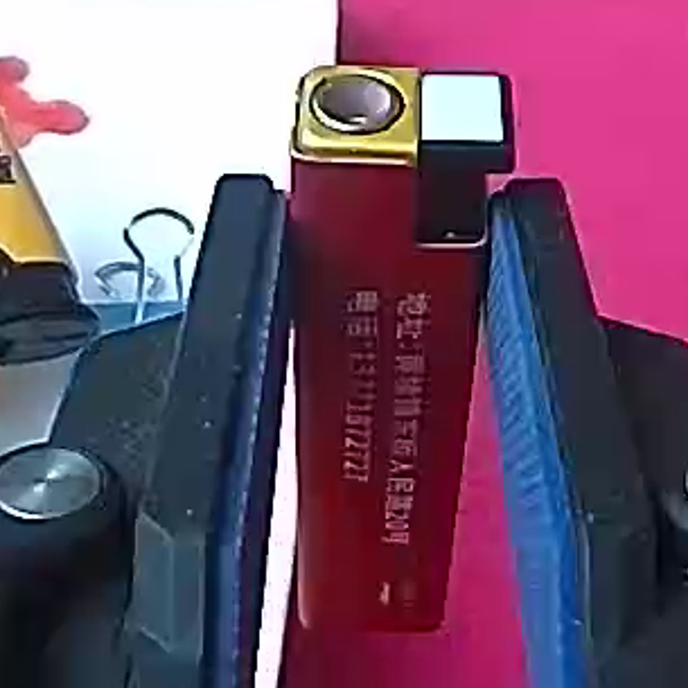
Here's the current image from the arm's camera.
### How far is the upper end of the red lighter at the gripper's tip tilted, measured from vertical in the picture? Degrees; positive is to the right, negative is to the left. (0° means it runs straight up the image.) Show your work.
Ends: upper (400, 68); lower (370, 631)
Result: 3

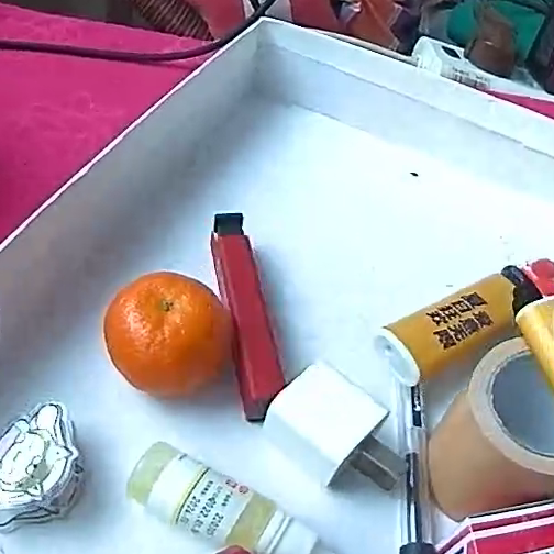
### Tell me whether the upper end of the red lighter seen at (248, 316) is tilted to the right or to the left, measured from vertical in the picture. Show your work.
Ends: upper (224, 212); lower (273, 419)
Result: to the left

